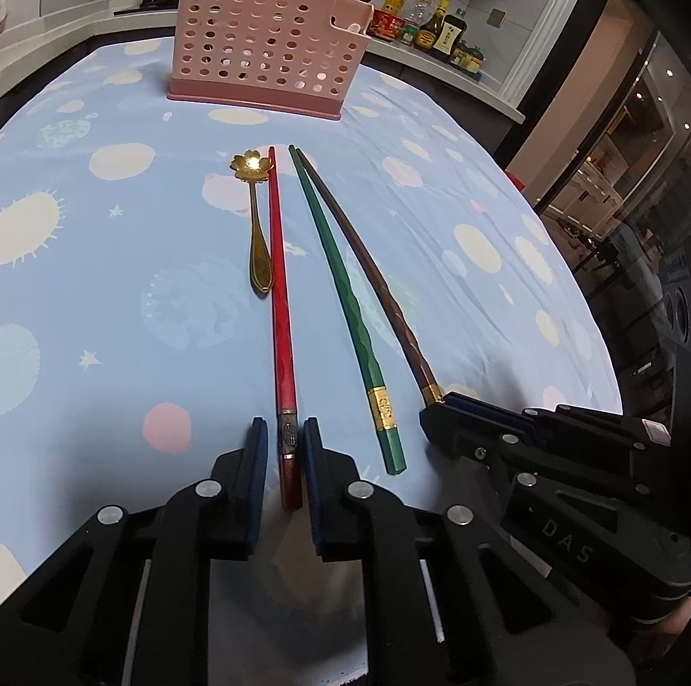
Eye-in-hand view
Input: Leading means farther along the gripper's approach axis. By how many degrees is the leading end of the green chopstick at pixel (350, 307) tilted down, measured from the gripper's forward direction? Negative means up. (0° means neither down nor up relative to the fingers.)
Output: -49
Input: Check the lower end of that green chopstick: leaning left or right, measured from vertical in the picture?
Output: right
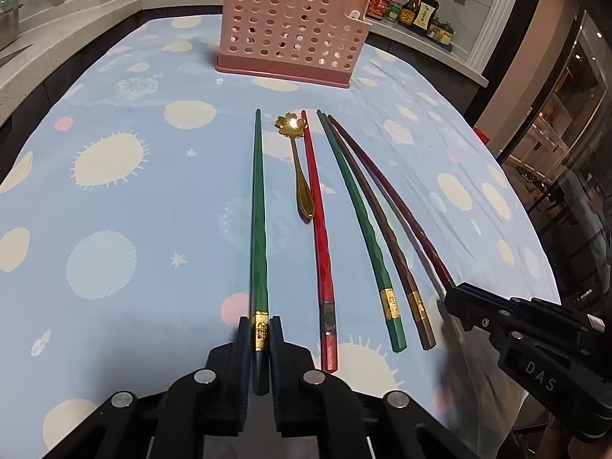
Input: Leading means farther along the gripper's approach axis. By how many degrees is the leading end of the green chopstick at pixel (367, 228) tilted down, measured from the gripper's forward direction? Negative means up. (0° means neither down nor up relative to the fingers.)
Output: -45
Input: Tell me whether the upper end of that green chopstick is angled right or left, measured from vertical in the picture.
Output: left
